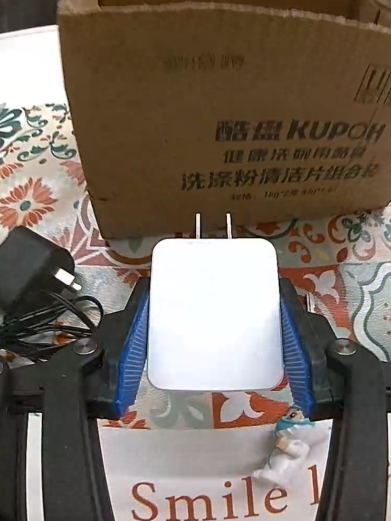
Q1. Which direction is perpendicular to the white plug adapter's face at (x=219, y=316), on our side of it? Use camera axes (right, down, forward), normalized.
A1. (-0.04, -0.34, -0.94)

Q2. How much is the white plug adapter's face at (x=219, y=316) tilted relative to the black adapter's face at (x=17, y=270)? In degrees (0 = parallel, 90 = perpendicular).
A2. 12°

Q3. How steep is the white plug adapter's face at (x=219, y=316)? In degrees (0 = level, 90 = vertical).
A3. 11°

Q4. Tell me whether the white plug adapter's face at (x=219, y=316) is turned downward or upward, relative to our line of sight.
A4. upward

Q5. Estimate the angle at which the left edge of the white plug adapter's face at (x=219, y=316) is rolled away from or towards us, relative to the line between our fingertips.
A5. 0°

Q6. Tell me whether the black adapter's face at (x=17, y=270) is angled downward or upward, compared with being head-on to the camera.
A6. upward

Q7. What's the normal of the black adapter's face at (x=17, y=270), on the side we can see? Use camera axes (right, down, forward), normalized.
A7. (-0.01, -0.53, -0.85)

